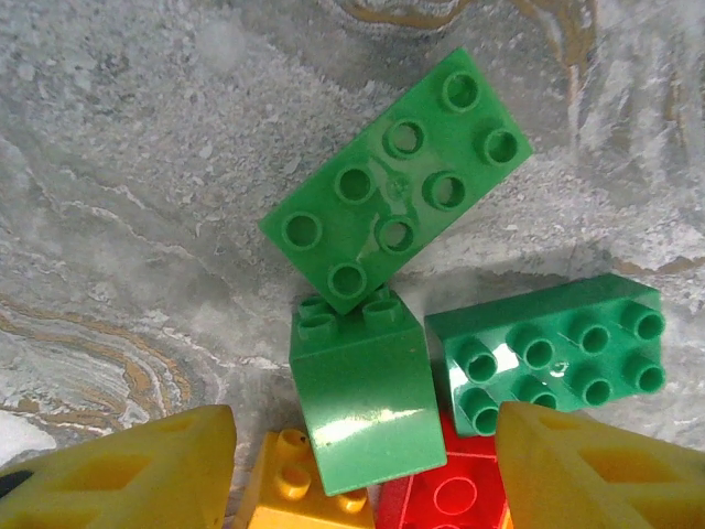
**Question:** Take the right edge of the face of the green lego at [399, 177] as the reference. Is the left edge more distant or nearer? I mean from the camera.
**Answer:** nearer

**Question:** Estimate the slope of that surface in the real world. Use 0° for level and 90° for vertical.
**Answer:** 0°

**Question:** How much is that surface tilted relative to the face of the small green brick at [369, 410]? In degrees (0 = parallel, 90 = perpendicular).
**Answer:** 1°

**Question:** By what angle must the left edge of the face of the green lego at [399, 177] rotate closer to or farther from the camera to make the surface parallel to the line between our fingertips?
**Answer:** turn it 8° farther from the camera

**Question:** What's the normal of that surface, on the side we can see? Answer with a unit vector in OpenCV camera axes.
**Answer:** x=0.11, y=0.21, z=-0.97

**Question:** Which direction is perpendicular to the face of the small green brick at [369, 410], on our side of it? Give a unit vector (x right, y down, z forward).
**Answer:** x=0.11, y=0.20, z=-0.97

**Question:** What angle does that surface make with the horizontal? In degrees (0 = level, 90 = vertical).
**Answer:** 1°

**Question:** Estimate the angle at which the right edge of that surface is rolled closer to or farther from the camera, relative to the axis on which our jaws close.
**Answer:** 8° farther from the camera

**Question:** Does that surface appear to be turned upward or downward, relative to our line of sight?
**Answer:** downward

